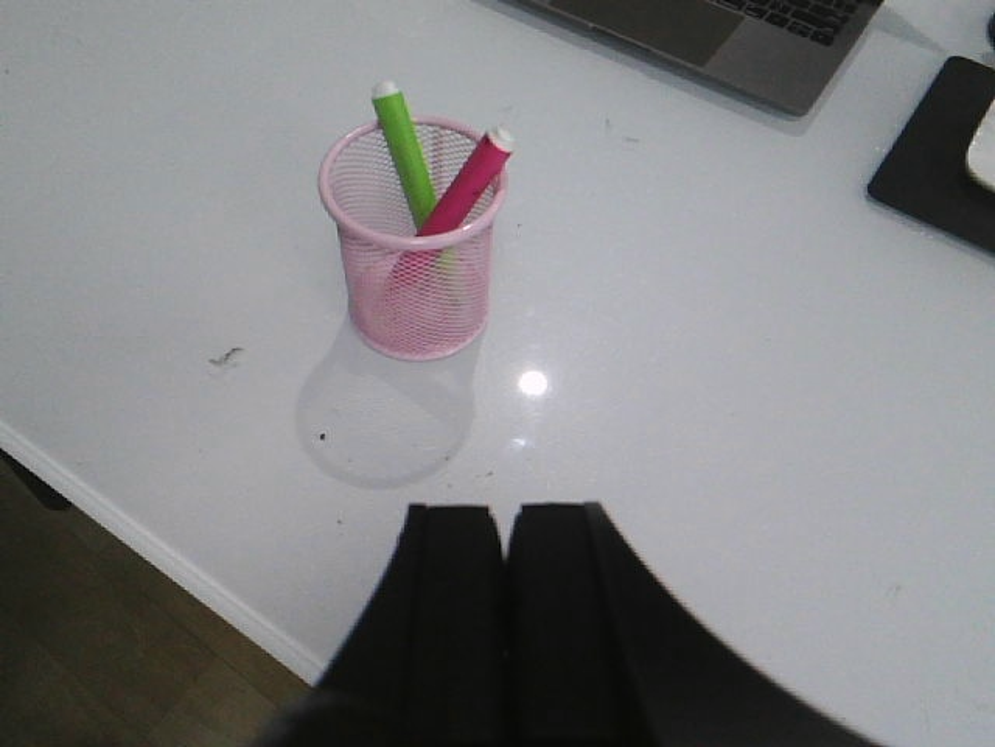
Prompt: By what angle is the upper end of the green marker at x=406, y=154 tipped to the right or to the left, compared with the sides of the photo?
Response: 19 degrees left

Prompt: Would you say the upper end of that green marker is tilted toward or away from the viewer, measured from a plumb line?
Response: away

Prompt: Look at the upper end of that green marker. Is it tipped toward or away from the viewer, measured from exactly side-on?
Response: toward

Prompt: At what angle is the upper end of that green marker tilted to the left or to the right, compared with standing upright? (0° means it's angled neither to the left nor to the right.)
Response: 17 degrees left

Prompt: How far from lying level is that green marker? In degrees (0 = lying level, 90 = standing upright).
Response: 62 degrees

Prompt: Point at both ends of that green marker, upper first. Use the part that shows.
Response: x=381, y=82 and x=430, y=223

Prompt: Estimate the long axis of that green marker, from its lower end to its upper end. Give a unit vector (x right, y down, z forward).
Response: (-0.26, -0.79, -0.55)

